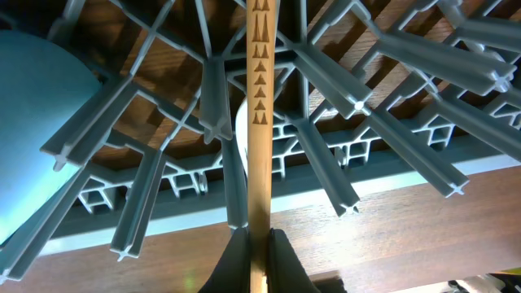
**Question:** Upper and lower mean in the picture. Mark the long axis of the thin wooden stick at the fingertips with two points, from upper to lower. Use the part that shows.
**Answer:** 260,0 and 259,292

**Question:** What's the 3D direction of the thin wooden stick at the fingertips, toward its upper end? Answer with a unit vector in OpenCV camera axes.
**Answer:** [0.00, -0.97, -0.26]

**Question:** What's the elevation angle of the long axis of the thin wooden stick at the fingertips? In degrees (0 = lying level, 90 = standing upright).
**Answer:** 18°.

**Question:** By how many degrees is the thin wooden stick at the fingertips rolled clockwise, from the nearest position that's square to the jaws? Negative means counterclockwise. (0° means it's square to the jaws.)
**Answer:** 0

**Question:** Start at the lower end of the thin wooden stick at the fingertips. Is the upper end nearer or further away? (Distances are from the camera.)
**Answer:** Nearer.

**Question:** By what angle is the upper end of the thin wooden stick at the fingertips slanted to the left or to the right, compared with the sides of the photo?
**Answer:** 0°.

